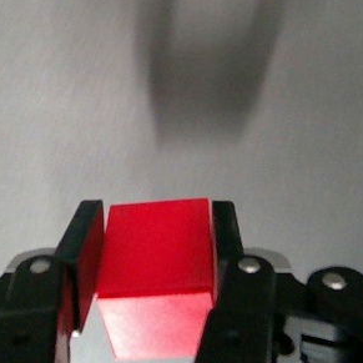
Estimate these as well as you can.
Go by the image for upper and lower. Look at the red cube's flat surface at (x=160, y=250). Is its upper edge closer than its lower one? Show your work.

Normal (right, down, forward): [-0.04, -0.70, -0.72]
Result: no

